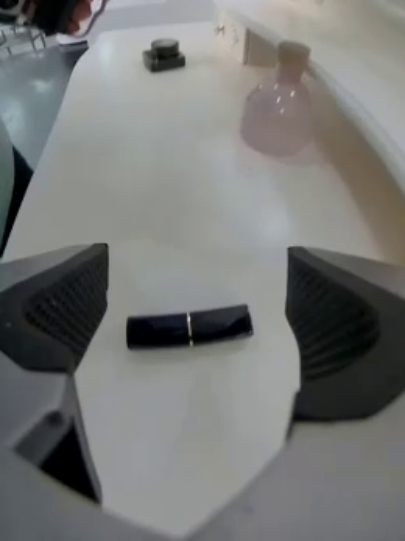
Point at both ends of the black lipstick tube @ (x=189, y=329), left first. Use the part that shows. (x=126, y=333) and (x=251, y=319)
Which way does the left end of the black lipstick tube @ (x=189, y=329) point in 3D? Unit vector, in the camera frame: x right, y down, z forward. [-0.99, 0.13, -0.05]
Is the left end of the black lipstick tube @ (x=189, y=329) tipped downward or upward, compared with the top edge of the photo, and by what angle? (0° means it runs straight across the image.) down by 6 degrees
